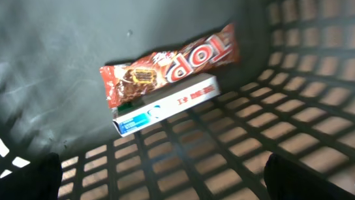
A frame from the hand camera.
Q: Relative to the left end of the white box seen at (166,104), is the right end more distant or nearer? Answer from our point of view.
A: more distant
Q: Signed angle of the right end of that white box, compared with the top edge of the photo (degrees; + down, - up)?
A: -27
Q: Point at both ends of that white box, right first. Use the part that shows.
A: (216,79) and (116,129)
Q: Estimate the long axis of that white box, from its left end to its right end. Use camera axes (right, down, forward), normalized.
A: (0.87, -0.44, 0.20)
